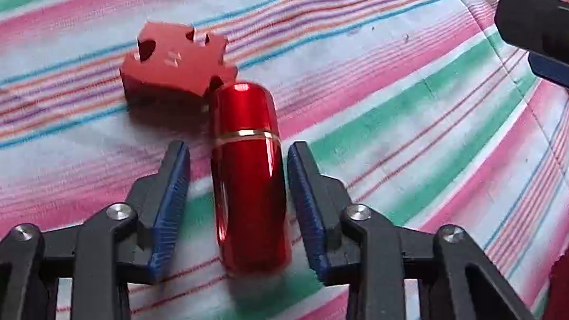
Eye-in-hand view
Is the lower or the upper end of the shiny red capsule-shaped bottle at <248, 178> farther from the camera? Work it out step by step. Ends: lower <254, 274>; upper <242, 82>
Axis, upper to lower (right, down, forward): x=0.10, y=0.97, z=-0.21
Result: The upper end
